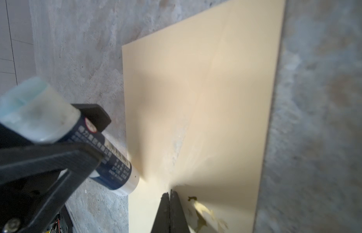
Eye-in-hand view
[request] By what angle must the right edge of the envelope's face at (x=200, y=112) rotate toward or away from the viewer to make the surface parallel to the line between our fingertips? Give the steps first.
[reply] Normal (right, down, forward): [-0.57, 0.06, -0.82]
Line between the fingertips: [1.00, 0.00, 0.09]
Result: turn it away from the viewer by 40°
